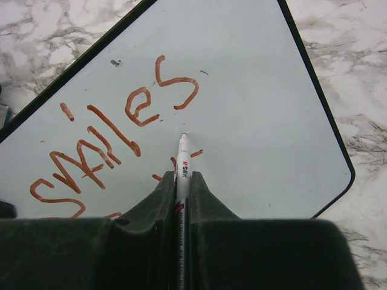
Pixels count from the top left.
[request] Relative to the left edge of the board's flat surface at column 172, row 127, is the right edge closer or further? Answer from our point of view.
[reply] further
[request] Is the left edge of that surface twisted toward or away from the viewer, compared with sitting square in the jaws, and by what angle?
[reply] toward by 17 degrees
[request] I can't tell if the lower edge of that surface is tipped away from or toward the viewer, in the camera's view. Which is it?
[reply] away
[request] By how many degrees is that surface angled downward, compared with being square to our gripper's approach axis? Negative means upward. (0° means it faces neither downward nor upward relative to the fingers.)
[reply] -26
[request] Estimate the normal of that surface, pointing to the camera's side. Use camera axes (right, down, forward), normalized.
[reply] (0.29, 0.39, -0.88)
